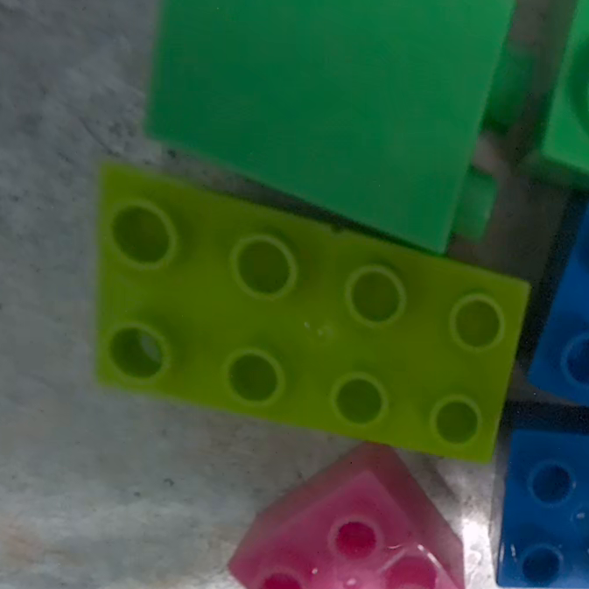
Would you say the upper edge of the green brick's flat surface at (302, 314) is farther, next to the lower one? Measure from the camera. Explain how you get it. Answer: Normal (right, down, forward): [-0.23, 0.12, -0.97]
Result: No.
